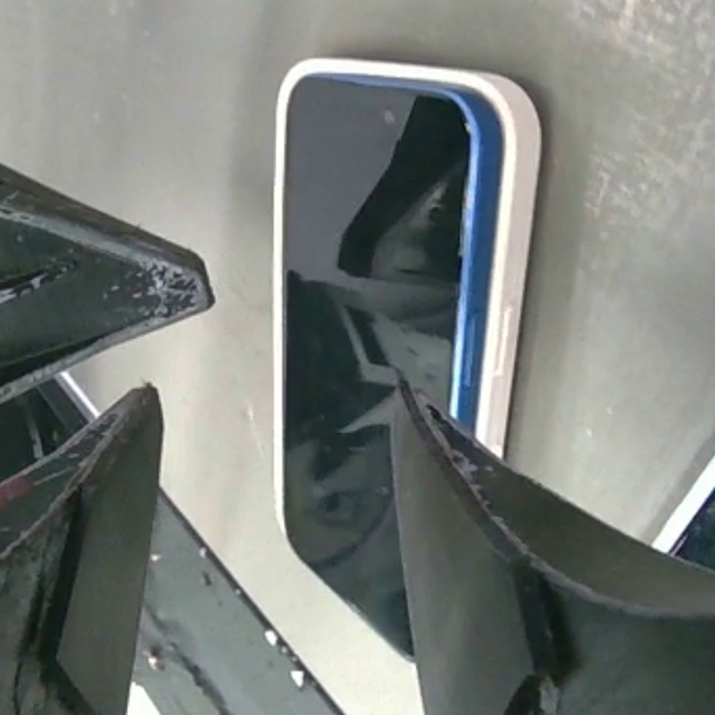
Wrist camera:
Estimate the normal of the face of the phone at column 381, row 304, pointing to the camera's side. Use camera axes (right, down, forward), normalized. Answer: [-0.74, 0.26, -0.62]
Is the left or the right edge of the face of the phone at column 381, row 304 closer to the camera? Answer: Right
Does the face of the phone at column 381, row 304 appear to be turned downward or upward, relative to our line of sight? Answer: Down
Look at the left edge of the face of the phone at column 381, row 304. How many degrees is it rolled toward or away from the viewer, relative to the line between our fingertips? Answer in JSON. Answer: {"direction": "away", "degrees": 52}
